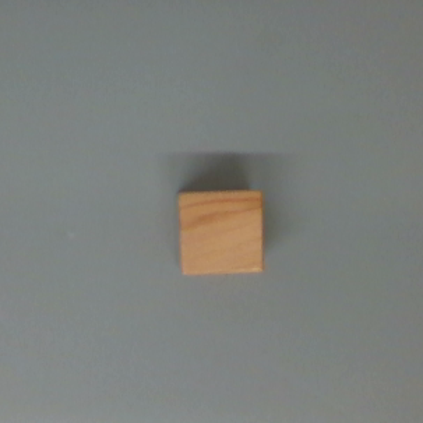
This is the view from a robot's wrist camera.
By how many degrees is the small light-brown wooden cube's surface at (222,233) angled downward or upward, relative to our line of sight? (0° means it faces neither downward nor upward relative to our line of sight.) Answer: down by 4°
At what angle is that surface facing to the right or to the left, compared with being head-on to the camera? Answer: right by 5°
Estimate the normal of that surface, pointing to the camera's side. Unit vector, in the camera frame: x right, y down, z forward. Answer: (0.08, 0.05, -1.00)
